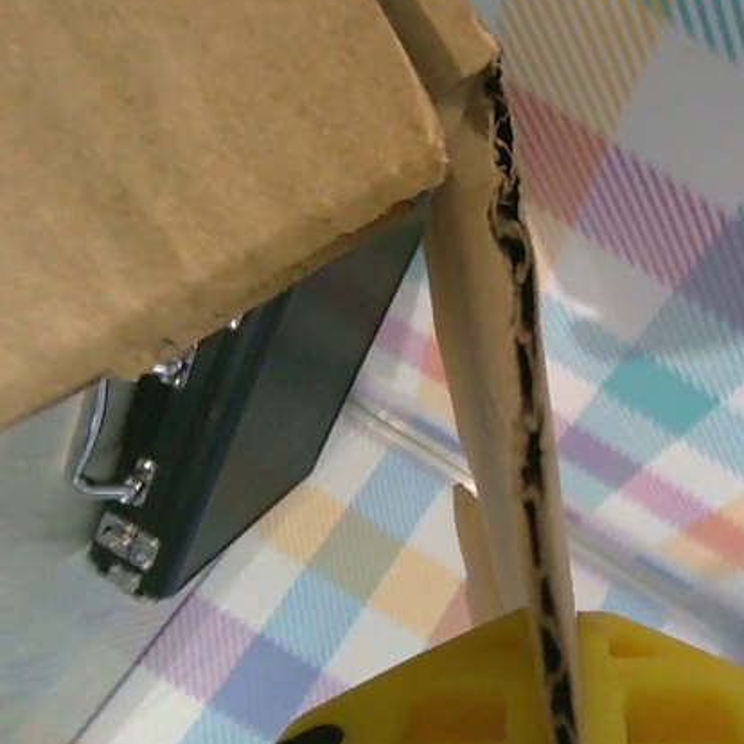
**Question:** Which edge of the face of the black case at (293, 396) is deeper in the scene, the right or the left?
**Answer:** Right

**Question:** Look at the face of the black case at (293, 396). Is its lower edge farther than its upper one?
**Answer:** Yes

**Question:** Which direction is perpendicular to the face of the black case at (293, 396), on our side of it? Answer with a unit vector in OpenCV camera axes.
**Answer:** x=0.82, y=0.53, z=-0.22

